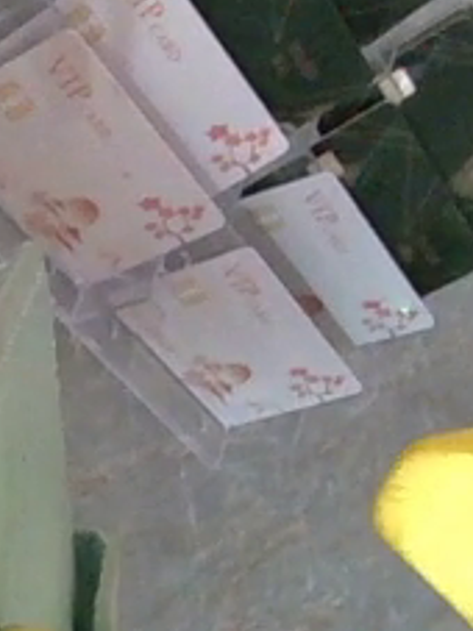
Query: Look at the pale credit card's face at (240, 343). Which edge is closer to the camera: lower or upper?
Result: Upper
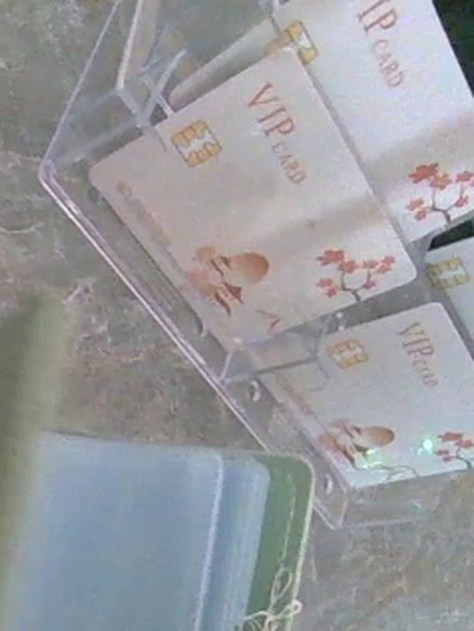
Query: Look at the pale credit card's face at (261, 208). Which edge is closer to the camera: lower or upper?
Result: Upper
